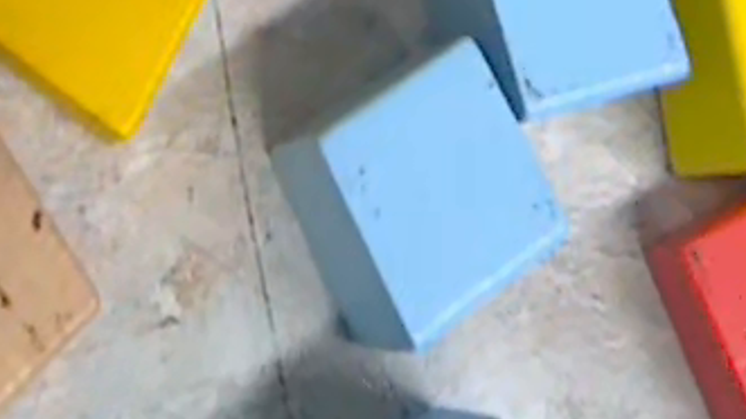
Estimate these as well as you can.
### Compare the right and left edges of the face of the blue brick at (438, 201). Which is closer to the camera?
the left edge

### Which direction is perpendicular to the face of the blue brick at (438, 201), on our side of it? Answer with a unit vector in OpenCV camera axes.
(0.29, -0.05, -0.95)

